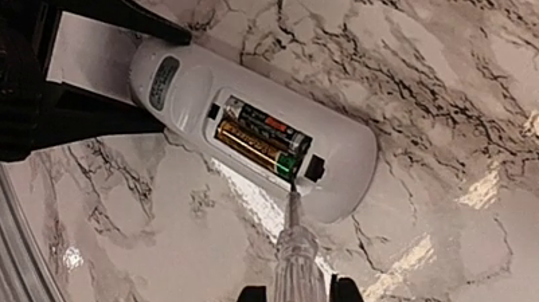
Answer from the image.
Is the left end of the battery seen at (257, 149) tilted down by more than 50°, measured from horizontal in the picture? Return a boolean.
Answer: false
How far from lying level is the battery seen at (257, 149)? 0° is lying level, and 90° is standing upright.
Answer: 0°
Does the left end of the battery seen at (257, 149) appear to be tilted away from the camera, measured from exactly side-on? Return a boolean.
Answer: true
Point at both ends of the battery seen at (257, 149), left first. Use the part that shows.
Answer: (218, 126) and (296, 172)
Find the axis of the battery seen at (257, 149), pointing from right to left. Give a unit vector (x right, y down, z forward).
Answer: [-0.76, -0.44, 0.47]
